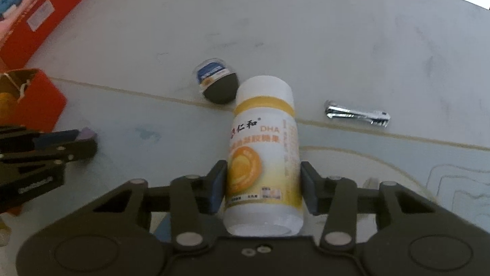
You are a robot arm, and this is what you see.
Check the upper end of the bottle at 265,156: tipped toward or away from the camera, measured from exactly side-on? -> Away.
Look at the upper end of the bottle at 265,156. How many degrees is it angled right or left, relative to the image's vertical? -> Left by 1 deg.
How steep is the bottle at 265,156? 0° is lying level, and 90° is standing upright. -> 8 deg.
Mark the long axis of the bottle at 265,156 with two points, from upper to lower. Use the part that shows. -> 263,75 and 266,236
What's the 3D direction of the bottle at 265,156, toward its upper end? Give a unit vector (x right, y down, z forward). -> x=0.04, y=-0.81, z=0.59
